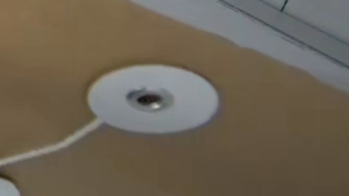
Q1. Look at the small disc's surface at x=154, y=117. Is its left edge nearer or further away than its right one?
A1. nearer

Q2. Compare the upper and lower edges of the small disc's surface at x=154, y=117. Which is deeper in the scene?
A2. the lower edge

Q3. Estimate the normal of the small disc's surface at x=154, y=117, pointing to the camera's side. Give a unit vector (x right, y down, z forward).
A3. x=0.24, y=0.83, z=-0.51

